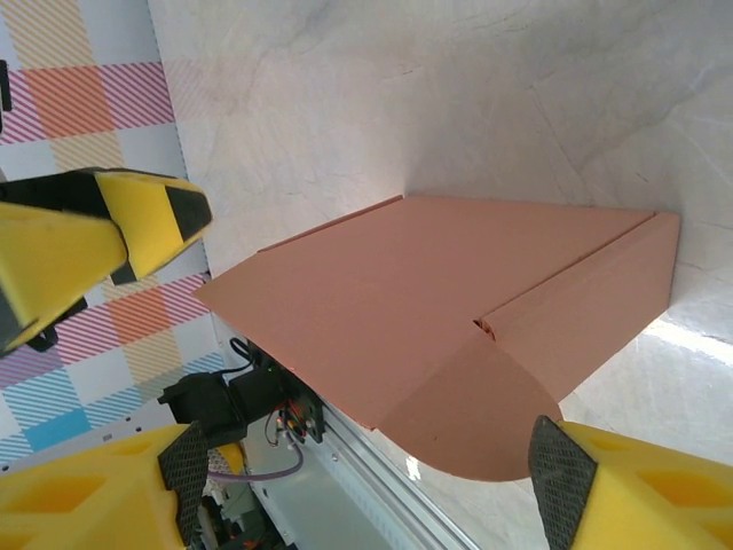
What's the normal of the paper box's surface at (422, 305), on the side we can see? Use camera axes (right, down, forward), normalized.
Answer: x=-0.23, y=-0.90, z=-0.38
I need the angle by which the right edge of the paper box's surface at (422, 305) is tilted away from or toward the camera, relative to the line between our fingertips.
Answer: Toward the camera by 12°
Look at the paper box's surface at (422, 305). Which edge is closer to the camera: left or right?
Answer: The right edge
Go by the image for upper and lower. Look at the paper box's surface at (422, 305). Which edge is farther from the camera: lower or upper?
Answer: The upper edge
